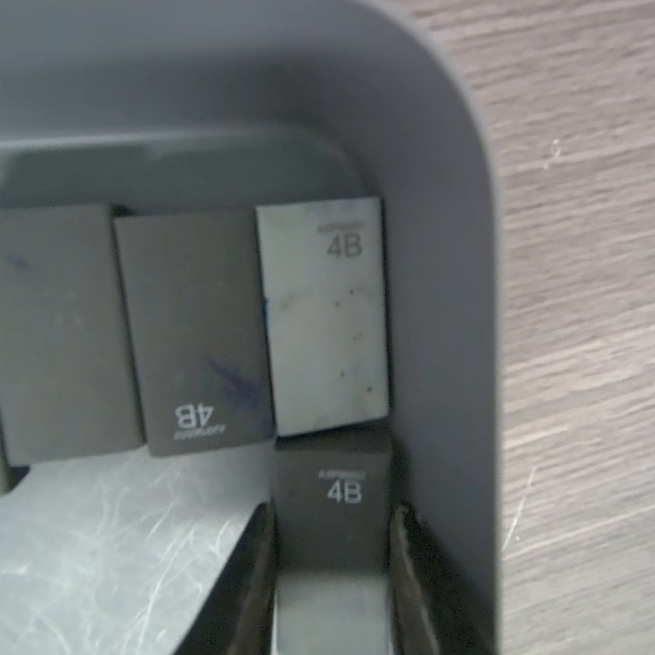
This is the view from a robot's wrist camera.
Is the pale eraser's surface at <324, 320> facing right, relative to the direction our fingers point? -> yes
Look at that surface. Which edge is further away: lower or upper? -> lower
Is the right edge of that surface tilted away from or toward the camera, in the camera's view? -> away
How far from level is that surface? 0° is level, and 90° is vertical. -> 8 deg
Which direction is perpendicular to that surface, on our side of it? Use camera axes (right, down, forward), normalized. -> (0.20, 0.17, -0.96)
